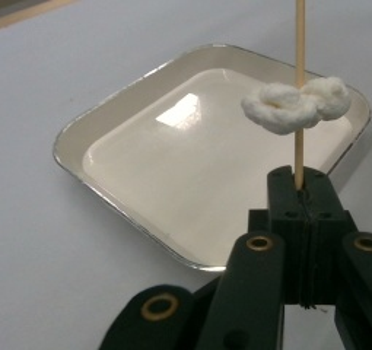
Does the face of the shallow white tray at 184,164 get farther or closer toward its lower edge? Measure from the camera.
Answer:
closer
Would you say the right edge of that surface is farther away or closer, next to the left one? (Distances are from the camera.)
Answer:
closer
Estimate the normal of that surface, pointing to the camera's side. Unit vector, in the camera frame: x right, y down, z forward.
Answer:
[-0.22, -0.64, -0.74]
